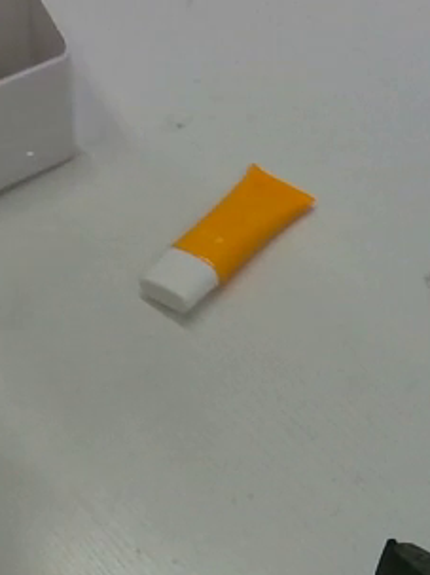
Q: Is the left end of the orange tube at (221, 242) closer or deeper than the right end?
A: closer
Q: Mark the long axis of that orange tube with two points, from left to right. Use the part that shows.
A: (154, 307) and (293, 173)
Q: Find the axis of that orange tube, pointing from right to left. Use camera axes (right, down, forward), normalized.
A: (-0.58, 0.56, -0.59)
